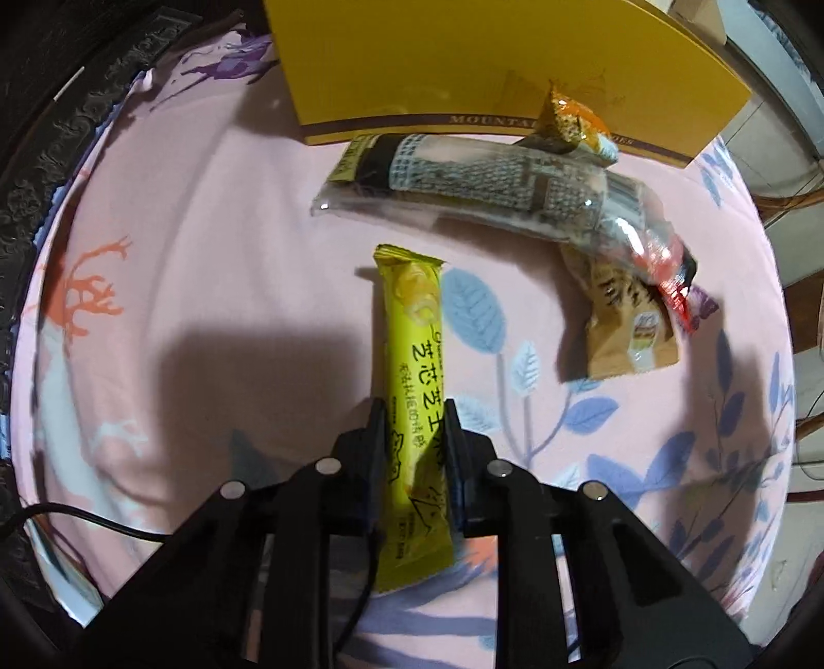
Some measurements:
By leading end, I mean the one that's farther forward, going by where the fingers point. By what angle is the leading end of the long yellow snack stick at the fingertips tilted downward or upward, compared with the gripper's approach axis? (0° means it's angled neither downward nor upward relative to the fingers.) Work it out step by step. Ends: upper (411, 244); lower (419, 591)
Axis, lower to upper (right, down, forward): x=-0.02, y=-0.97, z=0.23
Fingers: x=-0.01, y=-0.29, z=0.96
Result: Up by 60 deg
